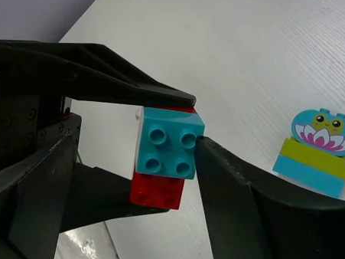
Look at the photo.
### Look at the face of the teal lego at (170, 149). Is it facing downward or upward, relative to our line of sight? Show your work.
Normal (right, down, forward): [0.05, 0.33, -0.94]
Result: Downward.

